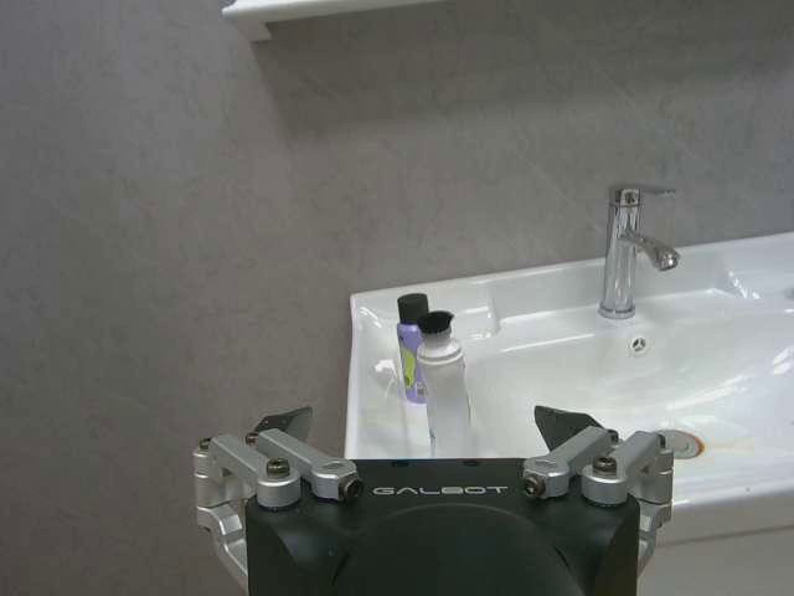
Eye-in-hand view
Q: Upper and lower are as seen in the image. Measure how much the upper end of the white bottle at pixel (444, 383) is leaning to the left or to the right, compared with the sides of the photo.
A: left by 7 degrees
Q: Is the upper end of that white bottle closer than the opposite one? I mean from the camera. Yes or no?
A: yes
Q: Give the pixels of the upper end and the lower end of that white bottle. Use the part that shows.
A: (436, 311) and (454, 458)
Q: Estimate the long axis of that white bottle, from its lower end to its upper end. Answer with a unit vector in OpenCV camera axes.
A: x=-0.14, y=-0.96, z=-0.25
